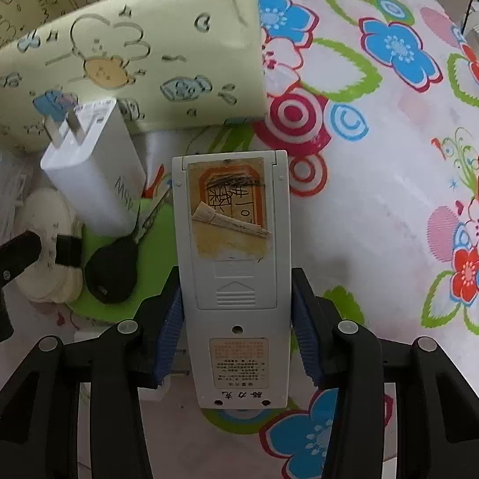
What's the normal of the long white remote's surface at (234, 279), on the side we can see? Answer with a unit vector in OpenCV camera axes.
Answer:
(-0.08, 0.19, -0.98)
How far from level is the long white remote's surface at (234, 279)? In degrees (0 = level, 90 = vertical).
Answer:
15 deg
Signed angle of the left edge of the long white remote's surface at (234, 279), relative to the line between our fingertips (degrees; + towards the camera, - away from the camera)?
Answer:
-5
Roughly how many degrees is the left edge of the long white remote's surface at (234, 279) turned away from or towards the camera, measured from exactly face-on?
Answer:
6 deg away
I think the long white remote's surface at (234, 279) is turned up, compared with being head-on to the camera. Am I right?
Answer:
no
